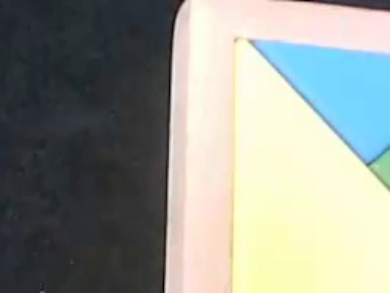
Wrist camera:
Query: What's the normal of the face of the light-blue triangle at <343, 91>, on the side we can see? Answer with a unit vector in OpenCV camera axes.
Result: x=0.41, y=-0.39, z=-0.83
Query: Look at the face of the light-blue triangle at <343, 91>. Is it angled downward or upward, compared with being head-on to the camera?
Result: Up.
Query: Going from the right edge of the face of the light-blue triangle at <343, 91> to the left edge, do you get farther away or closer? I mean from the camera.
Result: Closer.
